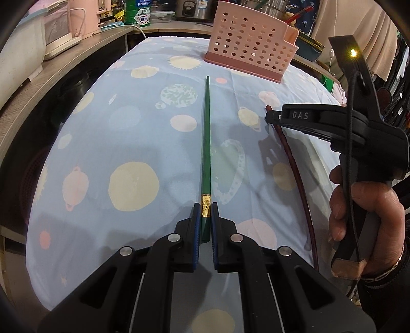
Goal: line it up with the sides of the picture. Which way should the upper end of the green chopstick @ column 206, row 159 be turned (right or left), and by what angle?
turn it left by 1 degree

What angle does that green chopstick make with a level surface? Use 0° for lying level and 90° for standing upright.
1 degree

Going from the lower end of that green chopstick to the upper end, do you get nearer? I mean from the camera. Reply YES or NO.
NO

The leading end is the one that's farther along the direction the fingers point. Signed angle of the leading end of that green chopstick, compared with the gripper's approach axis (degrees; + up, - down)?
43

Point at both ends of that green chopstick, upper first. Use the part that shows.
column 207, row 75 and column 205, row 242

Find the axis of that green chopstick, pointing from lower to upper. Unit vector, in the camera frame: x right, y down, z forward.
x=0.01, y=-0.85, z=0.52

